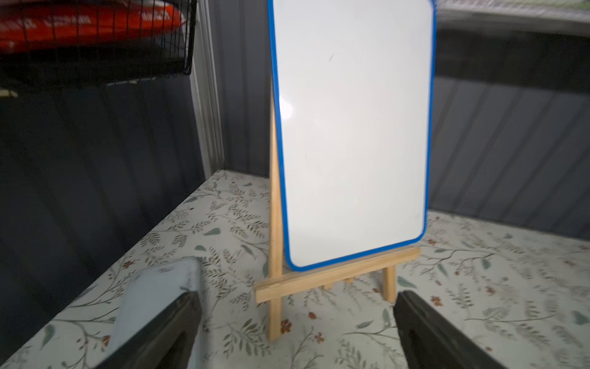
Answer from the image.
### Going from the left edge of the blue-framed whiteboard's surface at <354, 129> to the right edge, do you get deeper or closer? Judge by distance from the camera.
deeper

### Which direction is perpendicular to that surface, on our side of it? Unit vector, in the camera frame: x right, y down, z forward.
(0.31, 0.14, -0.94)

